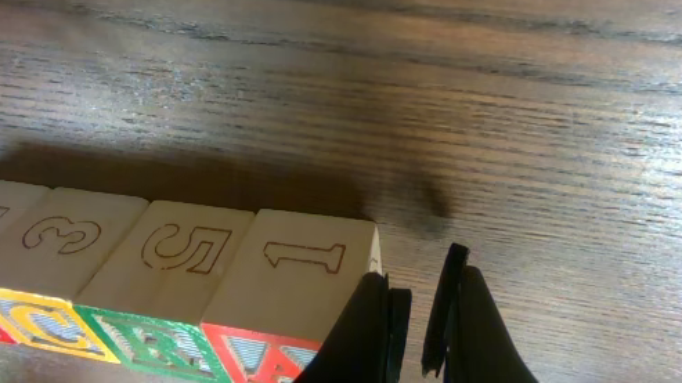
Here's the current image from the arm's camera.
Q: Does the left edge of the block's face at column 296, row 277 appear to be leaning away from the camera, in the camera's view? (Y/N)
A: Y
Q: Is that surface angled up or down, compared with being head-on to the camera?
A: up
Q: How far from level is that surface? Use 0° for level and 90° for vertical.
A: 86°
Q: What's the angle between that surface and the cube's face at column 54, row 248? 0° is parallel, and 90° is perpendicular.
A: 1°
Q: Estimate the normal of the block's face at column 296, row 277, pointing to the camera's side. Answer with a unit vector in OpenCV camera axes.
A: [-0.11, -0.64, -0.76]
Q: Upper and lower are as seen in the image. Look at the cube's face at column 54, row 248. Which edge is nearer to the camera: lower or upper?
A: lower
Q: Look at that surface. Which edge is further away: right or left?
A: left
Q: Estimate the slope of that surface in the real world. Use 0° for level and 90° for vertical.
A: 87°
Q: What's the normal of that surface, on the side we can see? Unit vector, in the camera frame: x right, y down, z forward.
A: [-0.09, -0.66, -0.75]
